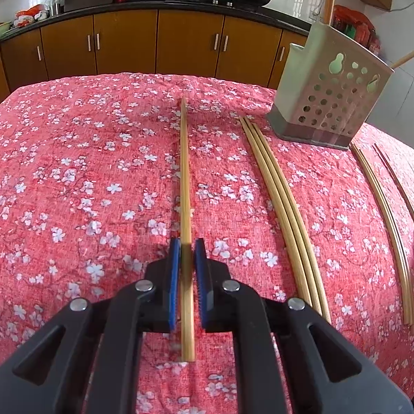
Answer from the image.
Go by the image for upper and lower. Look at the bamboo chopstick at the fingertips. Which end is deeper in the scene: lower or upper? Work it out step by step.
Ends: upper 183,97; lower 188,361
Axis, lower to upper (right, down, forward): x=-0.08, y=-0.81, z=0.58
Result: The upper end.
